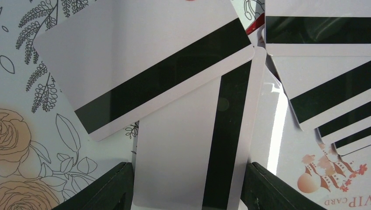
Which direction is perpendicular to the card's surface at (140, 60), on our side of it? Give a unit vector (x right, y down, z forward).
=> x=-0.01, y=0.10, z=-1.00
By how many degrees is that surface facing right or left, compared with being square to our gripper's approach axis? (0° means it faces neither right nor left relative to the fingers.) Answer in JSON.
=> {"direction": "right", "degrees": 1}
